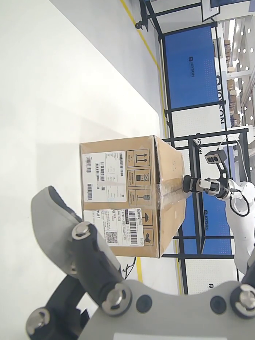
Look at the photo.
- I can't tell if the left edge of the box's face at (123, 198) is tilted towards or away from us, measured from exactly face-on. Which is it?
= away
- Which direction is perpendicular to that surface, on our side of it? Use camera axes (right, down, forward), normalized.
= x=-0.46, y=-0.04, z=-0.89
